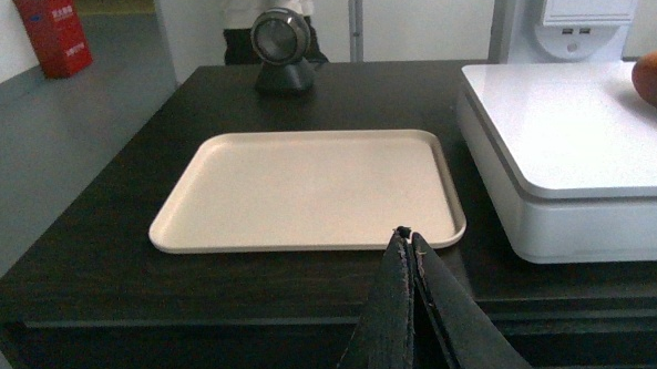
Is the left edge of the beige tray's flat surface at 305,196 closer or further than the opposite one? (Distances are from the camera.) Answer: further
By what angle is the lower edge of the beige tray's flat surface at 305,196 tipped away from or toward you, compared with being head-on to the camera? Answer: toward me by 55 deg
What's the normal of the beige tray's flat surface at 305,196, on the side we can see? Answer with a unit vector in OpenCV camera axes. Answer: (-0.07, -0.83, -0.55)
